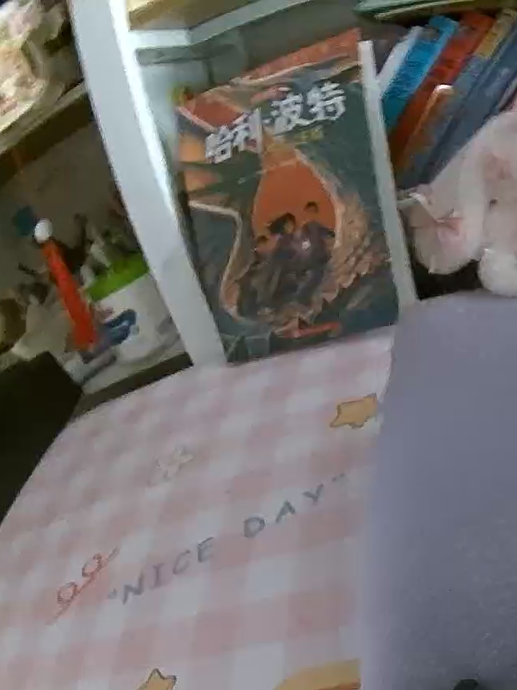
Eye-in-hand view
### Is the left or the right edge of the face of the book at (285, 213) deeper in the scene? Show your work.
Normal (right, down, forward): [-0.53, 0.27, -0.81]
Result: Left.

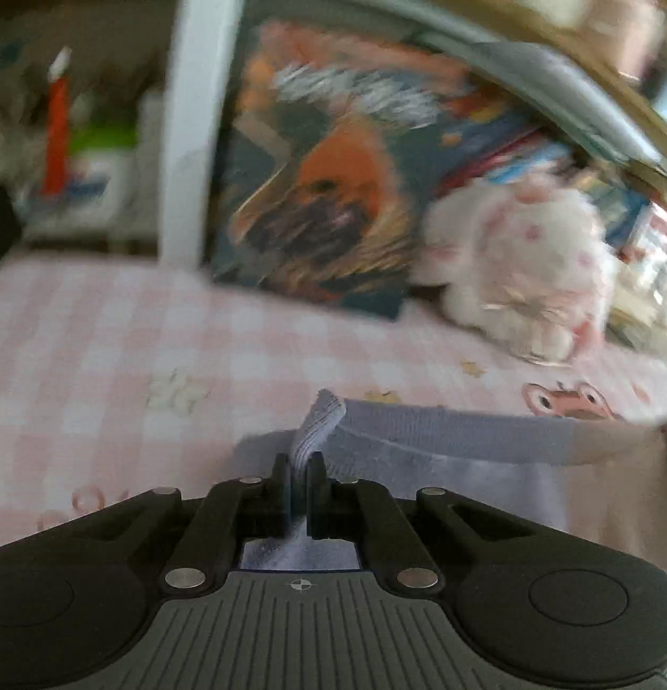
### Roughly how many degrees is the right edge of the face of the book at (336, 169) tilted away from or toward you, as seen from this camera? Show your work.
Normal (right, down, forward): [-0.01, 0.39, -0.92]
Result: 0 degrees.

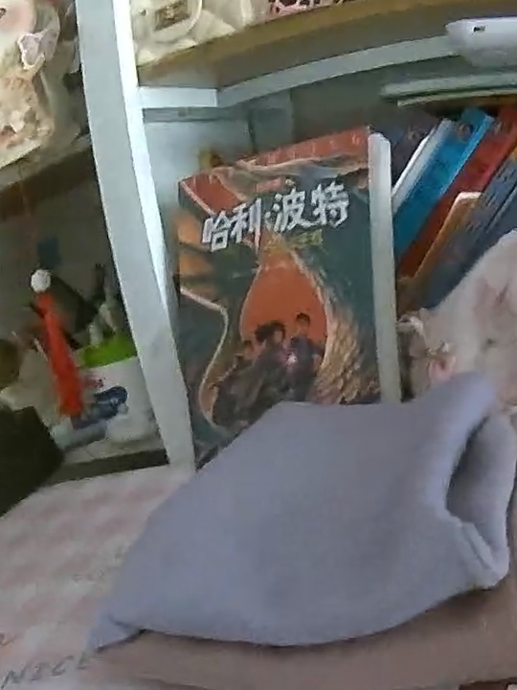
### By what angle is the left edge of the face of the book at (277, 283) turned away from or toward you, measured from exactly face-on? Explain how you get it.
Normal (right, down, forward): [-0.61, 0.03, -0.80]
Result: Away by 36 degrees.

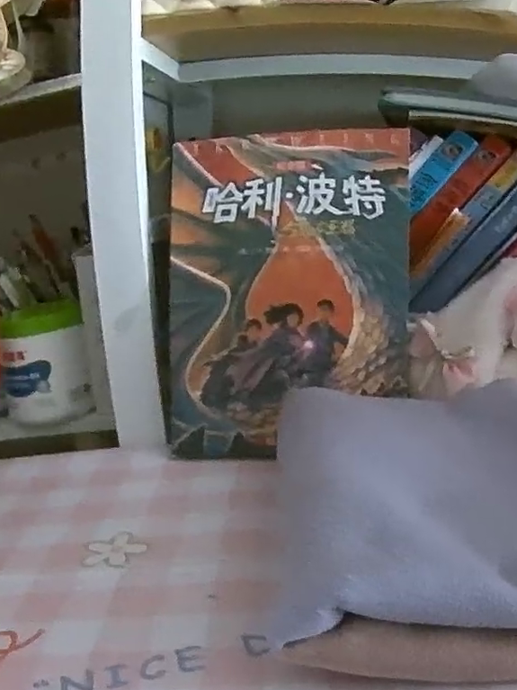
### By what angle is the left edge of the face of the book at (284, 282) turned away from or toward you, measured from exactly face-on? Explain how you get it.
Normal (right, down, forward): [-0.32, -0.02, -0.95]
Result: Away by 16 degrees.

